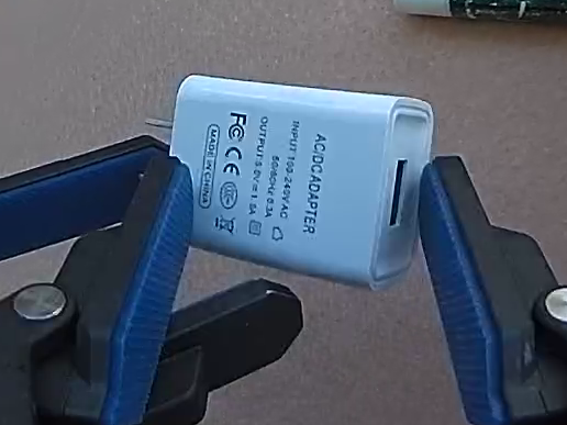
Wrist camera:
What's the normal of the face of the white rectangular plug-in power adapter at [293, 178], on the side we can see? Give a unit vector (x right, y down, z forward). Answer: (-0.48, 0.04, -0.88)
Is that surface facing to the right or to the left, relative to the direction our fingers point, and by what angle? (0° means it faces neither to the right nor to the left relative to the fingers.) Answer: Left by 31°
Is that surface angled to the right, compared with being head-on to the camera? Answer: Nope
